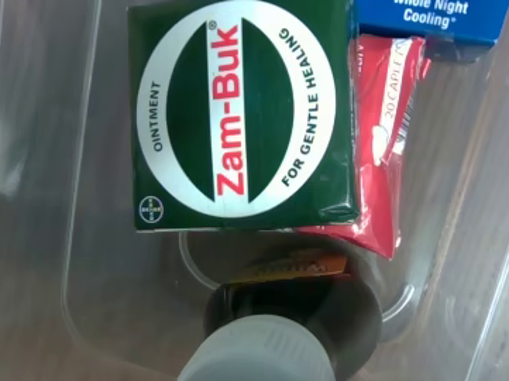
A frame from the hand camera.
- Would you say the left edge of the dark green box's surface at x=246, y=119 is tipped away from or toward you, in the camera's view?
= Away
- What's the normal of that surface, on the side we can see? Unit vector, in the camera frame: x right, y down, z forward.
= (-0.26, 0.01, -0.97)
